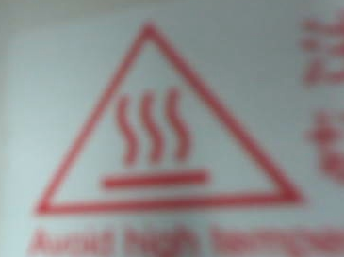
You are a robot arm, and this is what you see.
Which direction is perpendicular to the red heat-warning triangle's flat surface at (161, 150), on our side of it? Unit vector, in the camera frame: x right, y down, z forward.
[-0.27, -0.26, -0.93]
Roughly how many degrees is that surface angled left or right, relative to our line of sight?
left by 17 degrees
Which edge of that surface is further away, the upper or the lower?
upper
